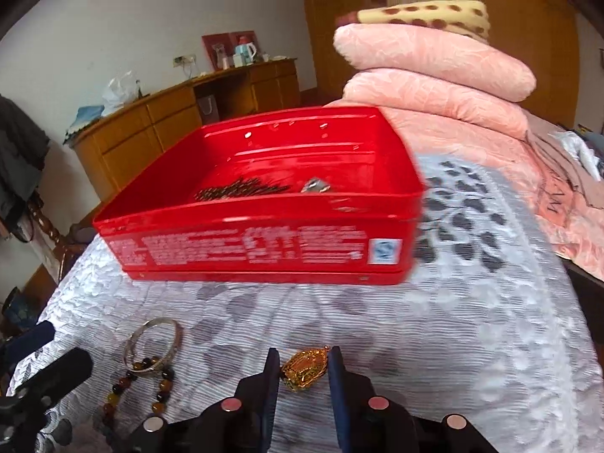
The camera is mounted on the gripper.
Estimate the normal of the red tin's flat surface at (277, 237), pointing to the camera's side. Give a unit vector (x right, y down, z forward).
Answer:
x=-0.13, y=0.60, z=-0.79
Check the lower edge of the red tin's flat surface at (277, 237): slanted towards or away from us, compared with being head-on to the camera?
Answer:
Away.
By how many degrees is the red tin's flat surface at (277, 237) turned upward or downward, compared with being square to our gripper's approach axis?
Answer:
Down by 36 deg.
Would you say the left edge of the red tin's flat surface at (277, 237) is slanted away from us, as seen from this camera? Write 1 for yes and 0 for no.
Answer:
1
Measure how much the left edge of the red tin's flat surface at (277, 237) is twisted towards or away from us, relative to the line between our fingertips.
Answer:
Away by 7 deg.
